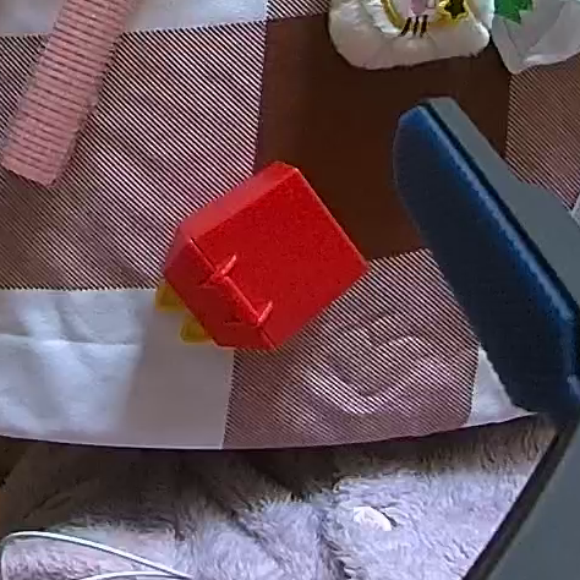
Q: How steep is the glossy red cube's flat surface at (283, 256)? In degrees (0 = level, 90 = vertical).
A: 10 degrees
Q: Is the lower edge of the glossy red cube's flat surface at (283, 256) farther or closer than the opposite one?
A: Farther
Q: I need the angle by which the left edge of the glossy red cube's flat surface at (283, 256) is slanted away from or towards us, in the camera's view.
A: Towards by 19 degrees
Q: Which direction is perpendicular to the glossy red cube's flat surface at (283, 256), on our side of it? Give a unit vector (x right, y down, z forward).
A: [0.33, 0.24, -0.91]
